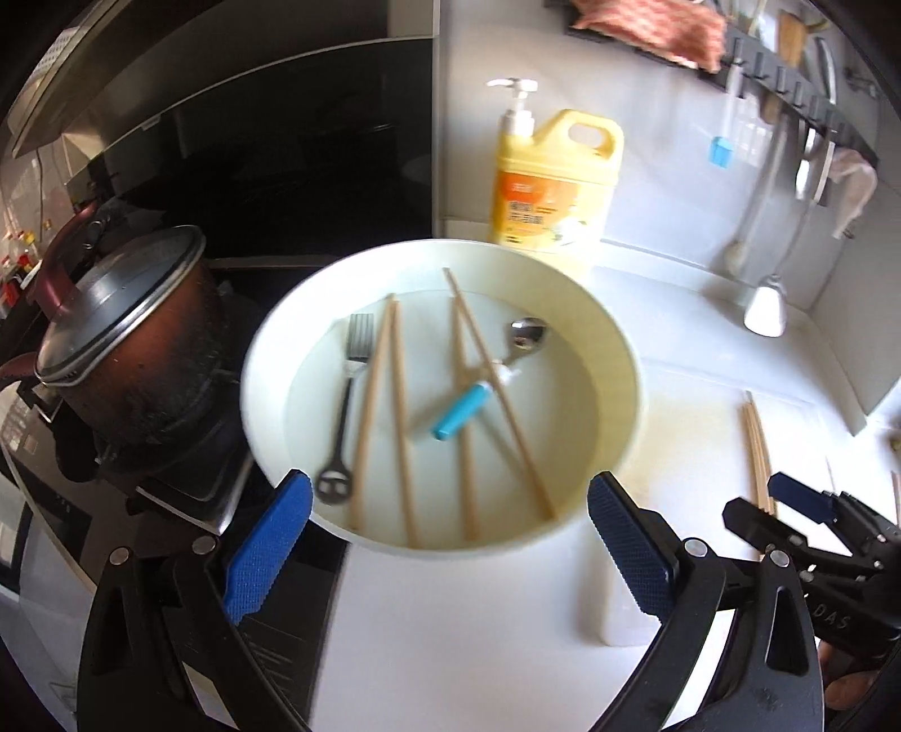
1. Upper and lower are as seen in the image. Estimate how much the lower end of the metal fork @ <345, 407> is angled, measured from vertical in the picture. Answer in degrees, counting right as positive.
-11
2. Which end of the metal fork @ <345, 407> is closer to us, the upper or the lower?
Lower.
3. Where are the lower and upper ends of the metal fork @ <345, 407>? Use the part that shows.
<329, 504> and <367, 312>
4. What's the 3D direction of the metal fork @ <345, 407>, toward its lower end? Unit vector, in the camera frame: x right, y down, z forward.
x=0.01, y=0.75, z=-0.67
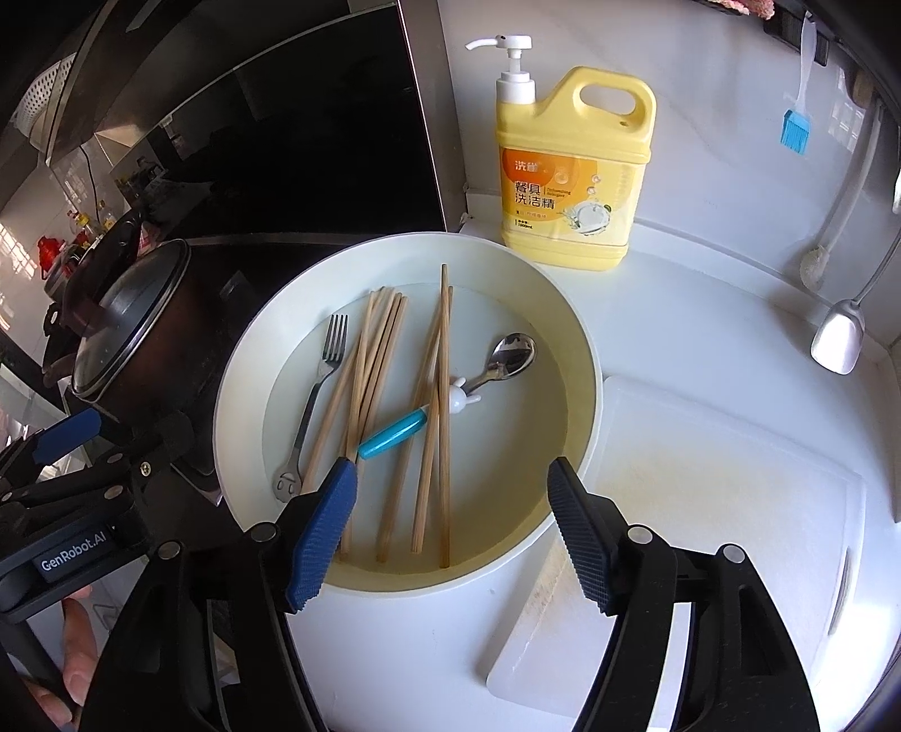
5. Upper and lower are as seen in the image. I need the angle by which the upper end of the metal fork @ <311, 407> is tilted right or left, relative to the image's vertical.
Right by 20°.
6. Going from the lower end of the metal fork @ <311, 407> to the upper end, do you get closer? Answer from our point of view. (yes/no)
No.
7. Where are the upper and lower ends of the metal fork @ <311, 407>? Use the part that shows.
<348, 315> and <280, 500>
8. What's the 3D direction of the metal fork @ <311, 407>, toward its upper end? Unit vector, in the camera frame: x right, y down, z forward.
x=0.20, y=-0.85, z=0.48
